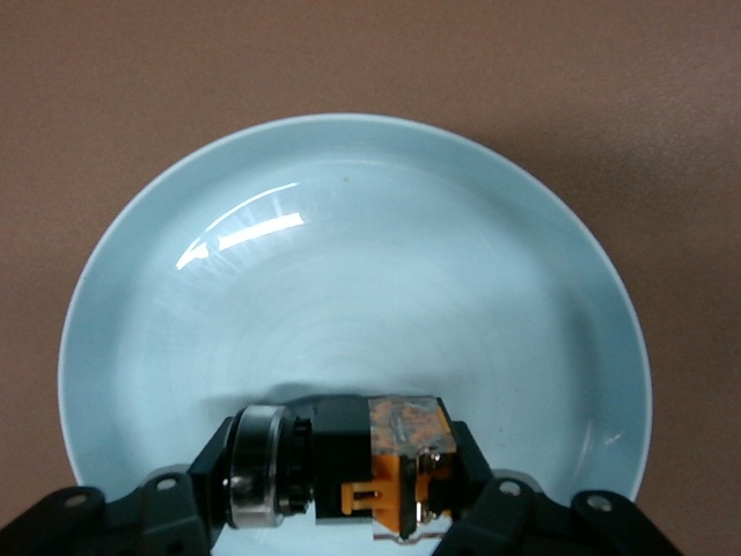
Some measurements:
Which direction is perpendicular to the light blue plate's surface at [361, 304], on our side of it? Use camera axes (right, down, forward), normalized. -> x=-0.09, y=0.17, z=-0.98
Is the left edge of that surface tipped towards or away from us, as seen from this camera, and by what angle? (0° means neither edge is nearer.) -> away by 6 degrees
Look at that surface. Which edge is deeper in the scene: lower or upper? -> lower
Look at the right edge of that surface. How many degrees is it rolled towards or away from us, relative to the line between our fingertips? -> towards by 5 degrees
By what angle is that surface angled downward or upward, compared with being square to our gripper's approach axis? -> down by 6 degrees
